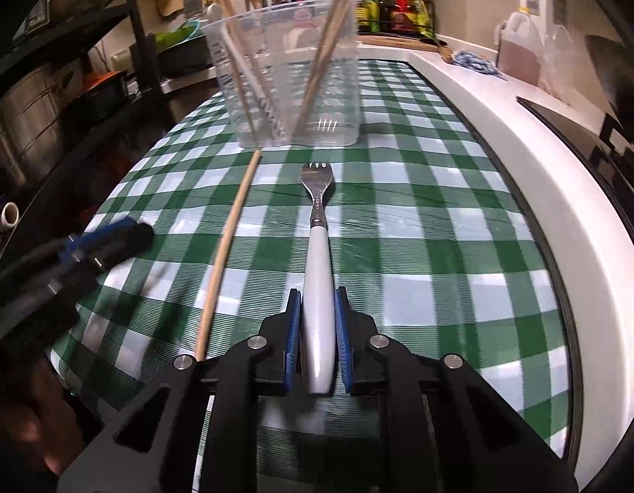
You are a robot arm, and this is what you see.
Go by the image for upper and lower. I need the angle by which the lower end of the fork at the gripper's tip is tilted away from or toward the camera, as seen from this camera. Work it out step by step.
Ends: lower (319, 393); upper (317, 162)
Axis, upper to lower (right, down, forward): x=0.00, y=0.76, z=-0.66
Result: 43 deg toward the camera

